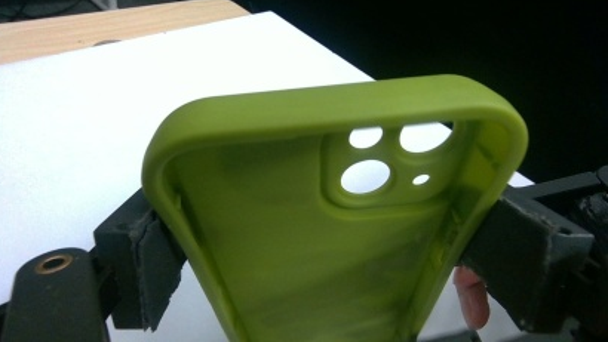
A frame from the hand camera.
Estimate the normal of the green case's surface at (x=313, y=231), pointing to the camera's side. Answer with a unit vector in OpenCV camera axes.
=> (0.15, 0.57, -0.81)
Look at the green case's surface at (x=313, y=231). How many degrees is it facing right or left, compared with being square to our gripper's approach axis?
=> 7° right
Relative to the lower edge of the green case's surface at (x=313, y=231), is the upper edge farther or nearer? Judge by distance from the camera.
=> Nearer
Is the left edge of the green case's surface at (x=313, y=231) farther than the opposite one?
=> No
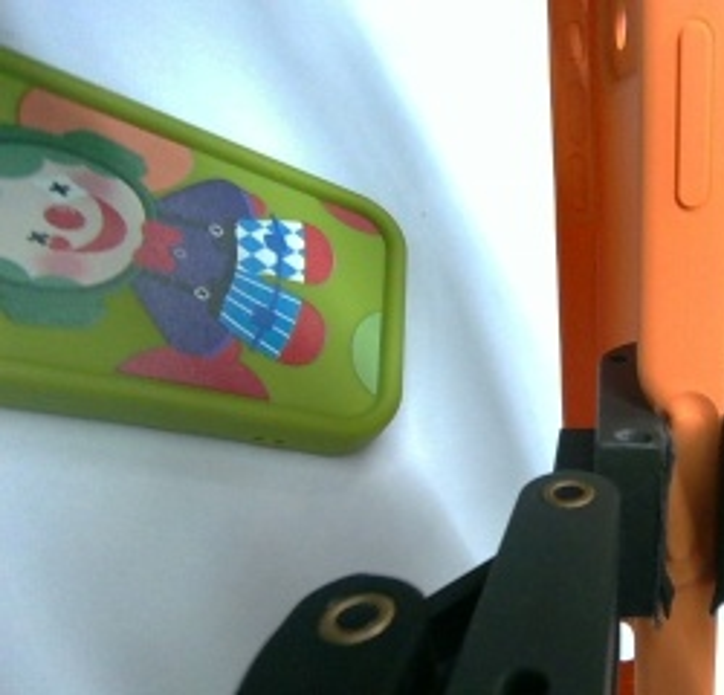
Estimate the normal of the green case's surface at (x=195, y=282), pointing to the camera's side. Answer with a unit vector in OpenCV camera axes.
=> (0.42, -0.44, -0.80)
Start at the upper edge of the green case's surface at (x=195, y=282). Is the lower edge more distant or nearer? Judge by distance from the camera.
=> Nearer
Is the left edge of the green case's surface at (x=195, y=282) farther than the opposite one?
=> No
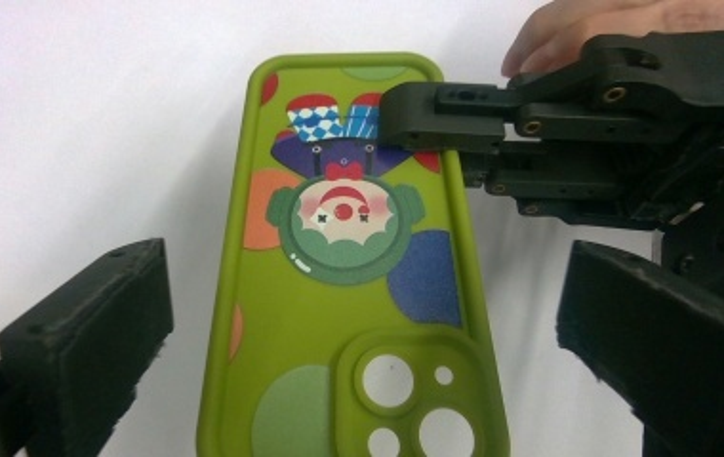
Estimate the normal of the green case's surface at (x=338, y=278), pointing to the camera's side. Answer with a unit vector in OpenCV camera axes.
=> (0.04, -0.44, -0.90)
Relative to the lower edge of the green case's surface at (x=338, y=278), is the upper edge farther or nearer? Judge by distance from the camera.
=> Farther
